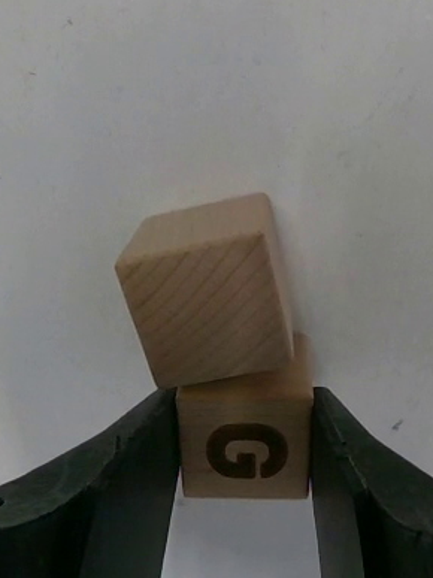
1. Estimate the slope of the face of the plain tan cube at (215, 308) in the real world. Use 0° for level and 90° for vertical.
7°.
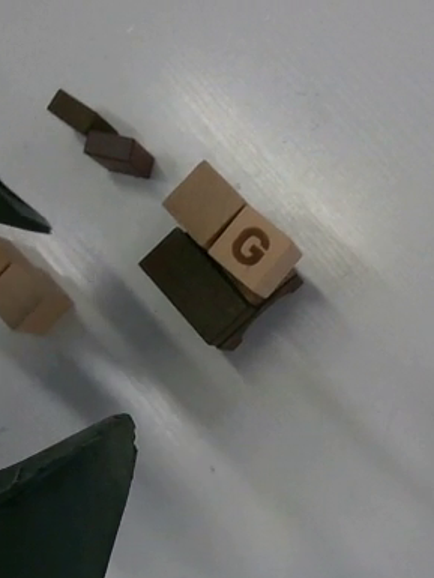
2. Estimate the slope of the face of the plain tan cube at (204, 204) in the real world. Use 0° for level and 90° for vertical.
1°.
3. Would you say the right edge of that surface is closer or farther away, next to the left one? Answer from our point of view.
Closer.
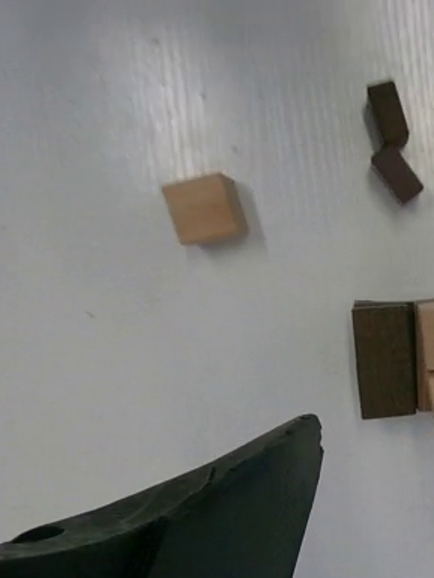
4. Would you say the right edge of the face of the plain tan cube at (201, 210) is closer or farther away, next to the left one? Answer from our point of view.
Closer.
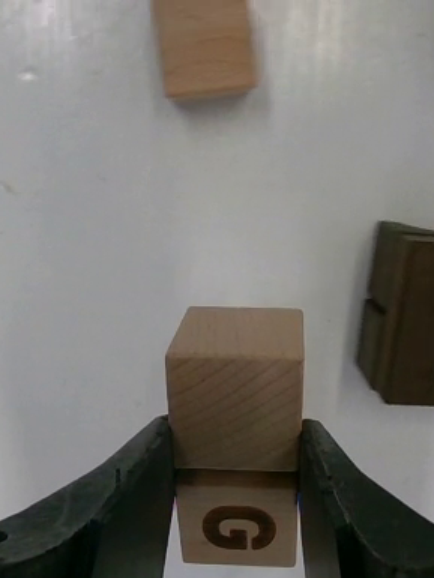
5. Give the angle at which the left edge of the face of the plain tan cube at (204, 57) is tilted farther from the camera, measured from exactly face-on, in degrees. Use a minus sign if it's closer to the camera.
-1
